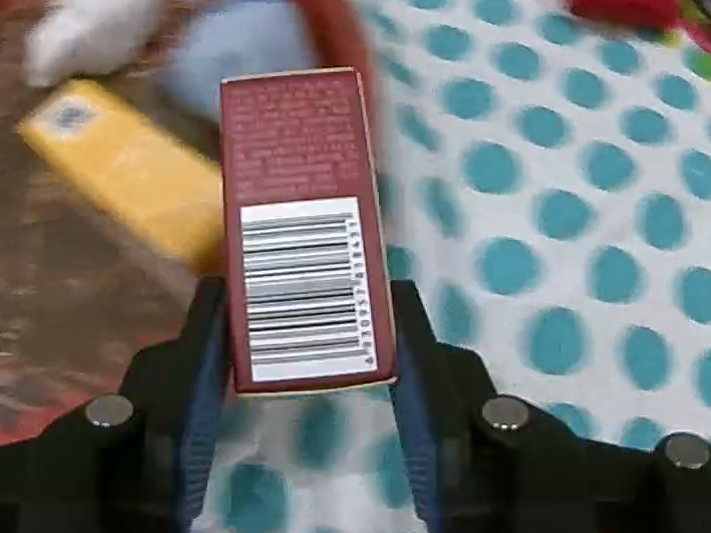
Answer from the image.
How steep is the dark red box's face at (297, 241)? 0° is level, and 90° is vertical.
25°
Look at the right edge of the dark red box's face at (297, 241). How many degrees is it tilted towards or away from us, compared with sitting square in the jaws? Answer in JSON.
{"direction": "towards", "degrees": 4}
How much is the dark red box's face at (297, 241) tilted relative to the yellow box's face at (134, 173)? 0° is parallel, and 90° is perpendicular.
25°
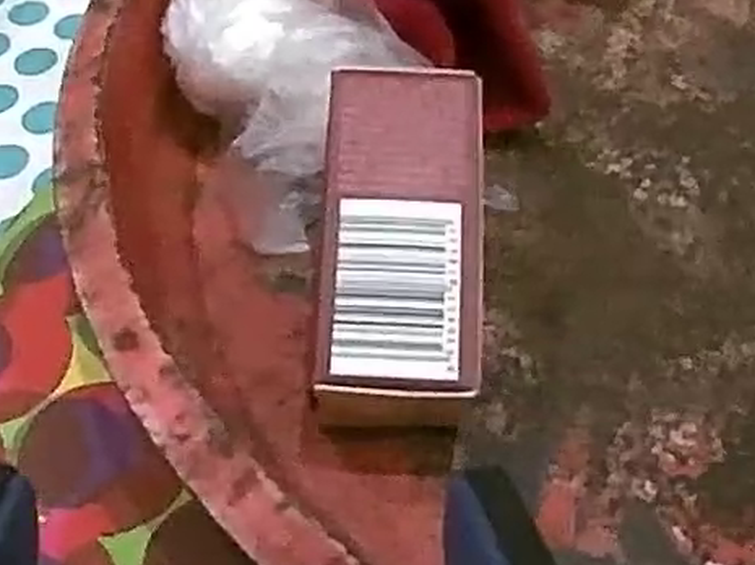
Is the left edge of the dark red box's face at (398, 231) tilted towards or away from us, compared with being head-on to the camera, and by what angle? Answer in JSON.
{"direction": "towards", "degrees": 4}
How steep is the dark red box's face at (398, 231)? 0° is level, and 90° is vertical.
21°
